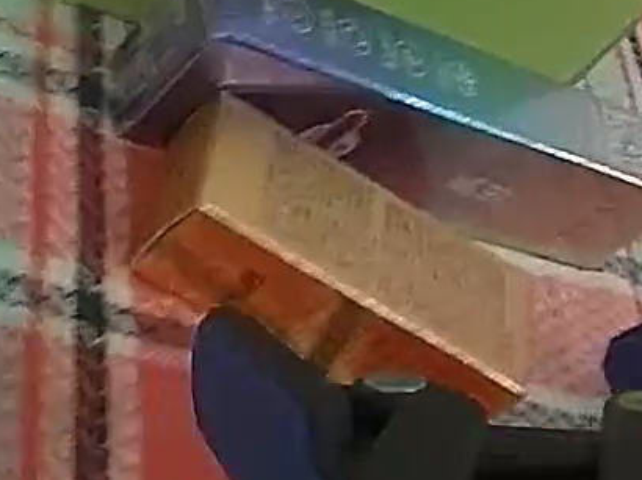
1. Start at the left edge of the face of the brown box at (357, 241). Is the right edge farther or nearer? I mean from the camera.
farther
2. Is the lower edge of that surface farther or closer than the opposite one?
closer
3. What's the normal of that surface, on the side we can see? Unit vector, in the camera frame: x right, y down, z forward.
[0.58, -0.51, -0.64]
